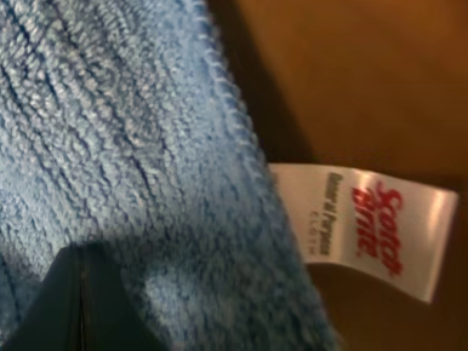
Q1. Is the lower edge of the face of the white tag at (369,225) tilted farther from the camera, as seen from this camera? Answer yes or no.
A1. yes

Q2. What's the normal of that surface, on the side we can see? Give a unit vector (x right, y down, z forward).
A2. x=0.05, y=0.28, z=-0.96

